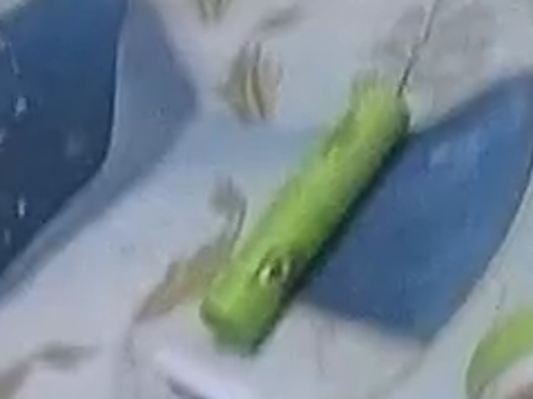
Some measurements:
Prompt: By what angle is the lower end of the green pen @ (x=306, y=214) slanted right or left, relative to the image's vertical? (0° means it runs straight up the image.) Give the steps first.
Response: Ends: lower (x=209, y=344); upper (x=405, y=85)
Result: left by 37 degrees

